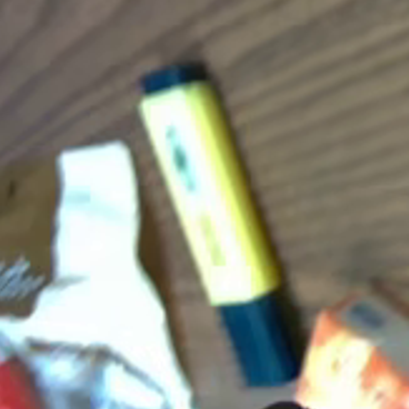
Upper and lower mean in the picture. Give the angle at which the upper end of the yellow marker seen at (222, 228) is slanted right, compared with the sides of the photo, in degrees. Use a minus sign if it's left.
-20
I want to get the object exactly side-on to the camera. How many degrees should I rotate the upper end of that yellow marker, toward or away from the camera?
Turn it 6° away from the camera
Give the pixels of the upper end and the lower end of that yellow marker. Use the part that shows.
(164, 68) and (279, 385)
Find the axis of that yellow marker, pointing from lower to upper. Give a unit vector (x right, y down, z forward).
(-0.32, -0.95, -0.07)
